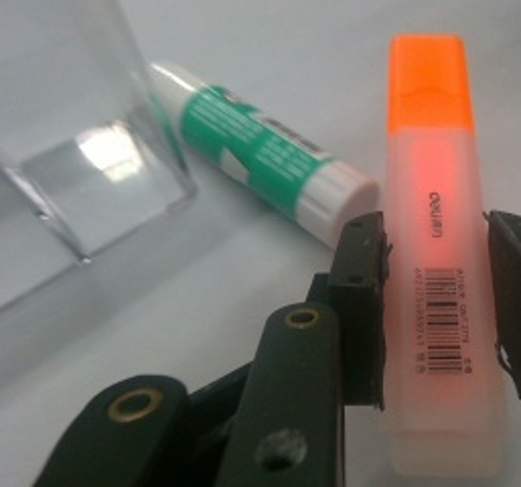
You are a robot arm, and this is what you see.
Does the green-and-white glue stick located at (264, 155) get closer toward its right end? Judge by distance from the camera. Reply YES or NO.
YES
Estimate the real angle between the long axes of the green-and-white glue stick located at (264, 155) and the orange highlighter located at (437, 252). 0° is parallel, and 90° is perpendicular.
51 degrees
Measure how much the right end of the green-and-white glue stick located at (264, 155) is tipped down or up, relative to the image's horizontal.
35 degrees down
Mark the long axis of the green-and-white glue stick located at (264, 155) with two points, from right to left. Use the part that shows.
(363, 224) and (148, 74)
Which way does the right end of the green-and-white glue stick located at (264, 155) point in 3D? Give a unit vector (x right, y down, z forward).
[0.66, 0.54, -0.52]
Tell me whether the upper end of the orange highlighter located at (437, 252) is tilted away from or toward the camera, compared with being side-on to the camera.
away
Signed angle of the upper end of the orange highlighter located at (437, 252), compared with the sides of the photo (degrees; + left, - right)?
3
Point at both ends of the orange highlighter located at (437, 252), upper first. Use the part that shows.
(423, 33) and (450, 475)
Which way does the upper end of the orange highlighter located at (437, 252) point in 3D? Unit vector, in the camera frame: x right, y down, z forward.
[0.11, -0.90, 0.42]
